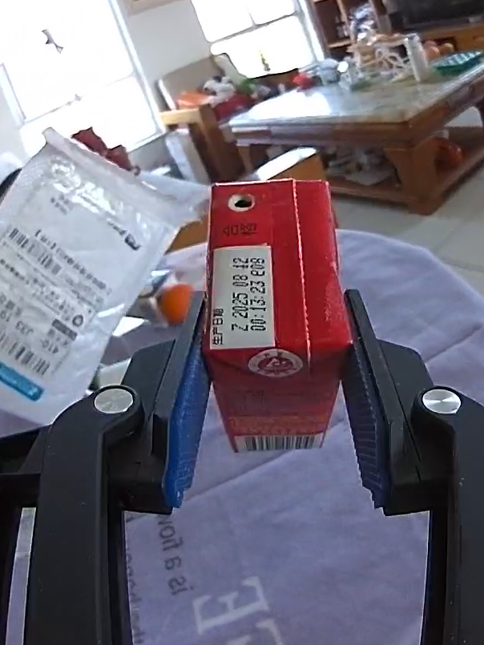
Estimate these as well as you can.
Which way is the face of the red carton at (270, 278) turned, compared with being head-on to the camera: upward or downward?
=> upward
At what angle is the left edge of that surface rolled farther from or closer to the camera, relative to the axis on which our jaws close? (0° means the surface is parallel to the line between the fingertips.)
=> 0 degrees
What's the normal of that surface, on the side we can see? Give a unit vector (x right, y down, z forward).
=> (-0.04, -0.49, -0.87)
